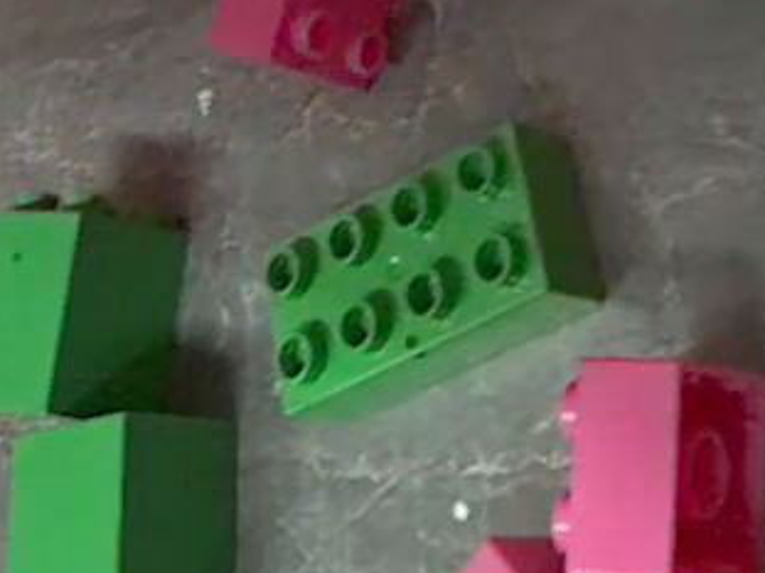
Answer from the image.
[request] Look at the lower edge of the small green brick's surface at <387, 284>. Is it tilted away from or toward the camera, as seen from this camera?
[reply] toward
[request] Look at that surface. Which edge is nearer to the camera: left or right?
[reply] right
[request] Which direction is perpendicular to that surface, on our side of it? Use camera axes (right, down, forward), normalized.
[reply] x=-0.64, y=-0.16, z=-0.75
